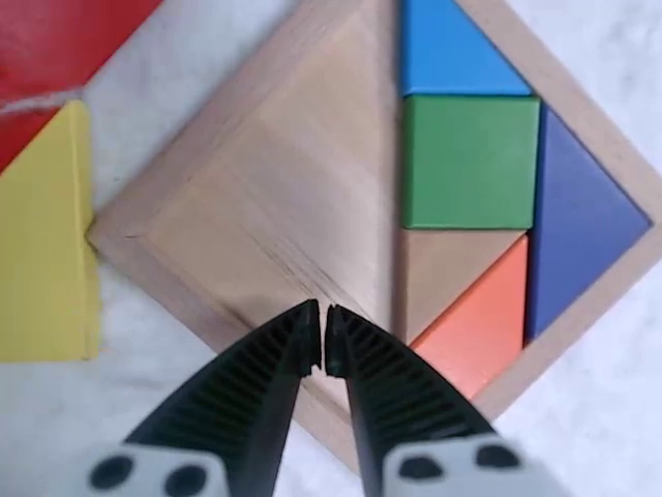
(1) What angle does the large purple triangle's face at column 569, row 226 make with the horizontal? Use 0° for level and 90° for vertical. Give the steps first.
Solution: Normal (right, down, forward): x=0.07, y=0.12, z=-0.99
Up: x=-0.02, y=0.10, z=-0.99
Result: 6°
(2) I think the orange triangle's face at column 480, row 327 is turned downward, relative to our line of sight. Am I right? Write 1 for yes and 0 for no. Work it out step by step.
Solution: Normal (right, down, forward): x=0.06, y=0.14, z=-0.99
Result: 1
